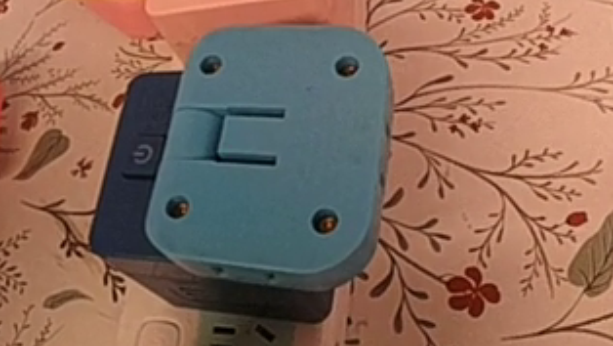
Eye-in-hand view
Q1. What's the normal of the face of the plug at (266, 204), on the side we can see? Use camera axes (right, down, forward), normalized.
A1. [-0.21, -0.39, -0.89]

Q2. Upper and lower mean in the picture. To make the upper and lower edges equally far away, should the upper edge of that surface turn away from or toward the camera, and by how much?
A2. Turn it toward the camera by 22°

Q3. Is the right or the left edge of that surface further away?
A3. Left

